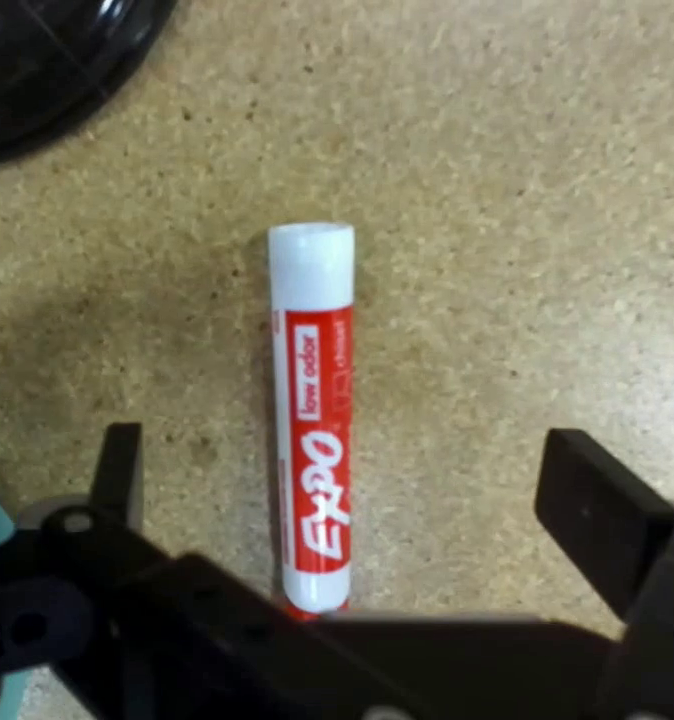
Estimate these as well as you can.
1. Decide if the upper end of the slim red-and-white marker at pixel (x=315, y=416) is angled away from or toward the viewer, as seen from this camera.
Toward
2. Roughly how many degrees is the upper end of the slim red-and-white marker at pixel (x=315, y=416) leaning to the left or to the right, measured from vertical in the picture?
Left by 1°
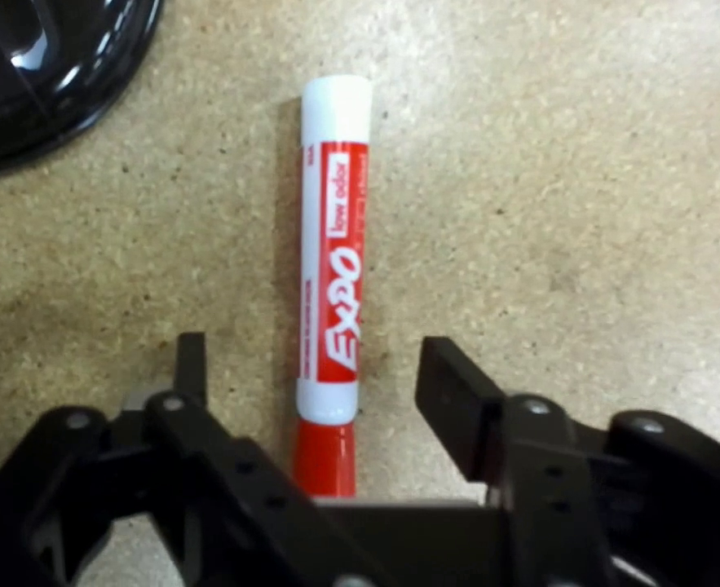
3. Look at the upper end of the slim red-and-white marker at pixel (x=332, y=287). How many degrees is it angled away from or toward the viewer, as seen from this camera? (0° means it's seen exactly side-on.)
Toward by 8°
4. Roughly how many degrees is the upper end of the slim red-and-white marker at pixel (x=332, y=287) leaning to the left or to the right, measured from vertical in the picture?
Right by 3°
